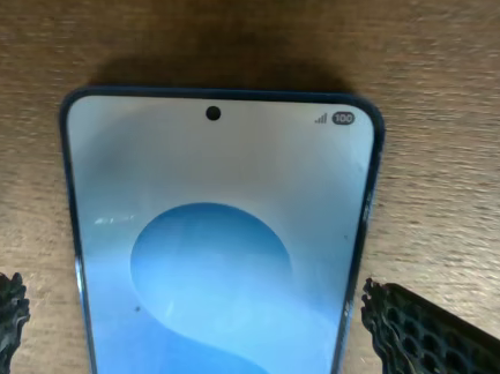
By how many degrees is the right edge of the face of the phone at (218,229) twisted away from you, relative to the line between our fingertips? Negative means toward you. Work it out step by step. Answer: Normal (right, down, forward): (0.00, 0.40, -0.92)
Line between the fingertips: (0.99, 0.01, 0.13)
Result: -7
